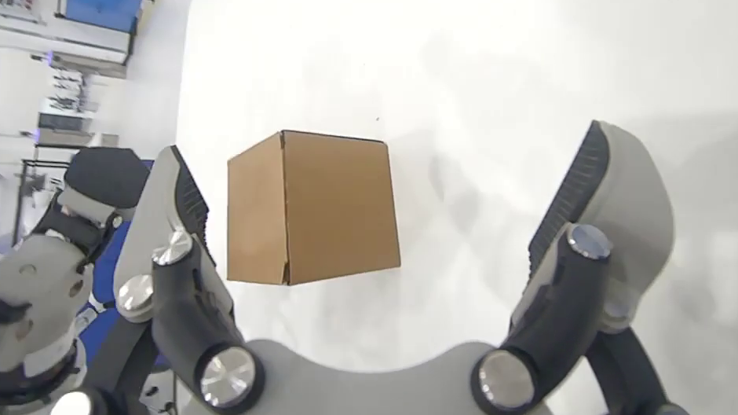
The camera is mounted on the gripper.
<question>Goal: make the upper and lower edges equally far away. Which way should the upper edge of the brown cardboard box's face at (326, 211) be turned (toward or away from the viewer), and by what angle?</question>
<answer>Turn it toward the viewer by 6 degrees</answer>
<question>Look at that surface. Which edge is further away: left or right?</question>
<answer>The right edge</answer>
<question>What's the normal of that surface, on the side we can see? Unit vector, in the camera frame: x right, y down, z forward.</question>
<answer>[0.63, -0.10, -0.77]</answer>
